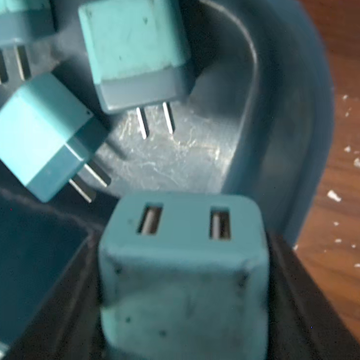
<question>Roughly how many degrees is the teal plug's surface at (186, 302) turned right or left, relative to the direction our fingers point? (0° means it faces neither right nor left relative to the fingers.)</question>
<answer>left by 6°</answer>
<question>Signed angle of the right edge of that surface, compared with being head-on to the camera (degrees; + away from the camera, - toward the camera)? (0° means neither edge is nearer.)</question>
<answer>-5</answer>
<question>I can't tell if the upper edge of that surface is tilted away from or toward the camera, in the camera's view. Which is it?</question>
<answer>toward</answer>
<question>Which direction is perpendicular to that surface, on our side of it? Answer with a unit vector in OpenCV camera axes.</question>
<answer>(-0.07, 0.46, -0.89)</answer>
